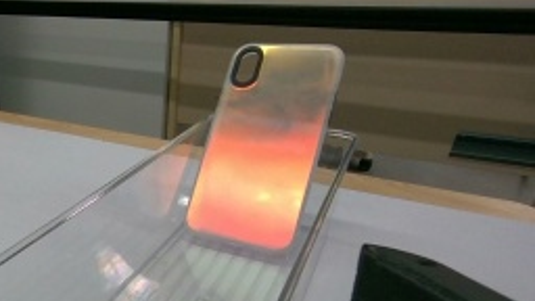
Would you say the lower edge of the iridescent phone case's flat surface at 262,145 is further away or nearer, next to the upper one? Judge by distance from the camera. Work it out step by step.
Normal (right, down, forward): [-0.05, -0.36, -0.93]
Result: nearer
